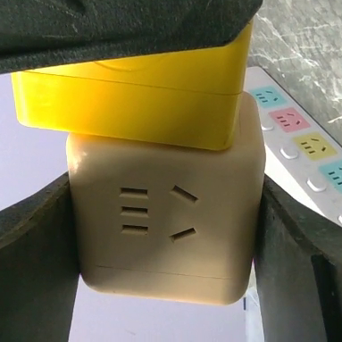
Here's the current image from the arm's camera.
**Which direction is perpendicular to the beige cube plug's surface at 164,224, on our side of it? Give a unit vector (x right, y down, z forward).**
[-0.10, 0.53, -0.84]

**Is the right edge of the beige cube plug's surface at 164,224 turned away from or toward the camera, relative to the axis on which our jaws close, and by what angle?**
3° toward the camera

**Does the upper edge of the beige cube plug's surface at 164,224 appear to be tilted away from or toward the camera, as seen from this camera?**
toward the camera

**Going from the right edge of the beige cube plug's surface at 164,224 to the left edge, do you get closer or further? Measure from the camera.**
further

